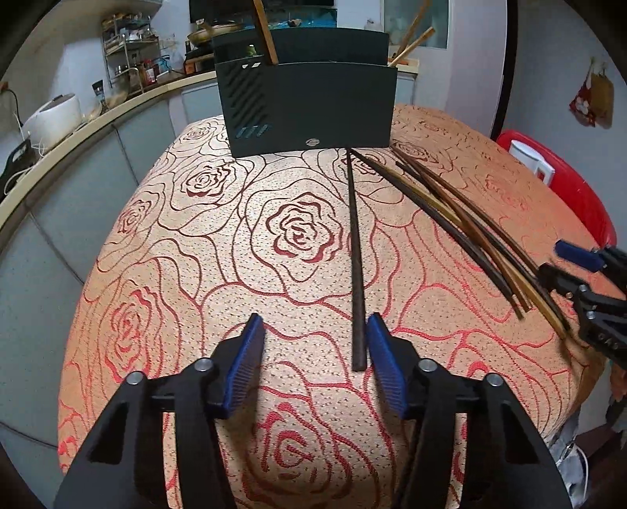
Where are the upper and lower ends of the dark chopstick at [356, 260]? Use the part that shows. [347, 148] and [359, 371]
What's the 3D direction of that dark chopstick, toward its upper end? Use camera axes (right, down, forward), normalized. (0.08, -0.73, 0.68)
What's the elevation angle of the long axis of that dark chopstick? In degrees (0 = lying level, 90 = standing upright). 0 degrees
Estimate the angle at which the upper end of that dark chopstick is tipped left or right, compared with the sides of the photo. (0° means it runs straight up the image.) left by 3 degrees
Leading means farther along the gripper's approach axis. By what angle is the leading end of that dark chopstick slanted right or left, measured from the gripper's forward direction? right by 6 degrees
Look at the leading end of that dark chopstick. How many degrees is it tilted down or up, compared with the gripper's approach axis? up by 33 degrees
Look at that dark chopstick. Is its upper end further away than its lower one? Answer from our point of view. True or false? true
